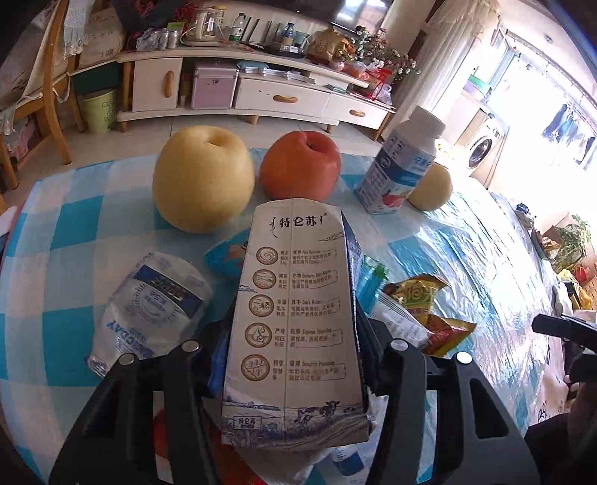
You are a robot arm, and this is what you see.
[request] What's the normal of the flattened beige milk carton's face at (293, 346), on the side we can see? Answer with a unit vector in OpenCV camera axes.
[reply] [-0.03, -0.62, -0.78]
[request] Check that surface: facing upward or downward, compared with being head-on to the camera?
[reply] Upward.
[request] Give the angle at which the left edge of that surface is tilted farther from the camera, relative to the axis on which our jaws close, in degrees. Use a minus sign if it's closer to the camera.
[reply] 3
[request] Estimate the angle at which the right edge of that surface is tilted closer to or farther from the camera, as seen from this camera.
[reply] Closer to the camera by 3°.
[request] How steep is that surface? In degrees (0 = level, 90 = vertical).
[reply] 20°.
